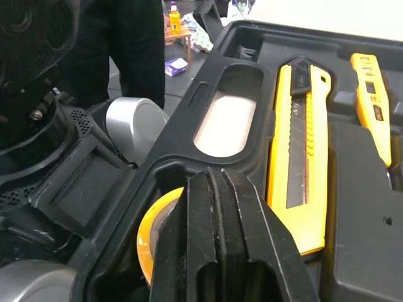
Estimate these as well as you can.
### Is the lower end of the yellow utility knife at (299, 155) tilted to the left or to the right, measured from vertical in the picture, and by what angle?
1 degree to the left

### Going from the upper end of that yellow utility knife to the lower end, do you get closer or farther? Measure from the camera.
closer

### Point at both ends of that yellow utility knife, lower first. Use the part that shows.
(297, 253) and (300, 58)

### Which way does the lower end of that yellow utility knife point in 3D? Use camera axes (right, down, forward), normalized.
(-0.27, 0.71, -0.65)

